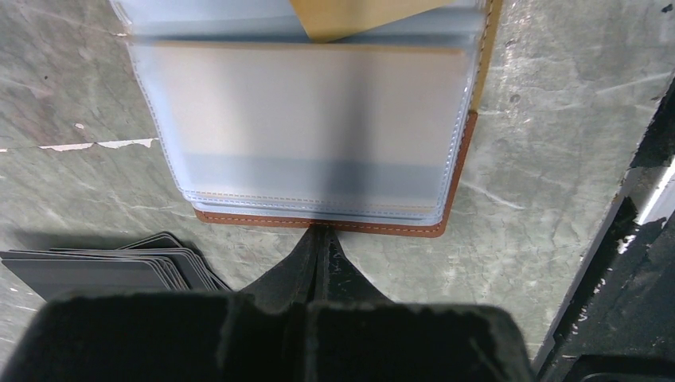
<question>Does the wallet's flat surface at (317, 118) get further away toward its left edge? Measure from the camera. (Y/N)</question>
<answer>Y</answer>
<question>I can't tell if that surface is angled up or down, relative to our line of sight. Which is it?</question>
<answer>Down</answer>
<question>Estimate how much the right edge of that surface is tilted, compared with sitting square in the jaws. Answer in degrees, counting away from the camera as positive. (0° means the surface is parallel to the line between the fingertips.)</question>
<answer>-6</answer>
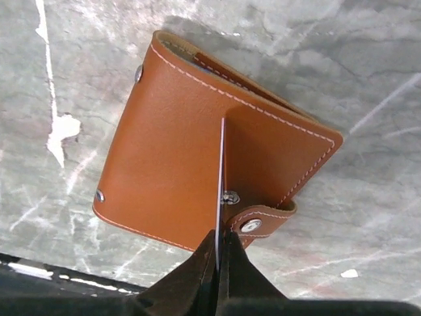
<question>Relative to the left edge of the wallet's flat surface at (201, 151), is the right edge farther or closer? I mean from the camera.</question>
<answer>Closer</answer>
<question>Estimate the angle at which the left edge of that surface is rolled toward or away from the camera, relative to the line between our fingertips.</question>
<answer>6 degrees away from the camera</answer>
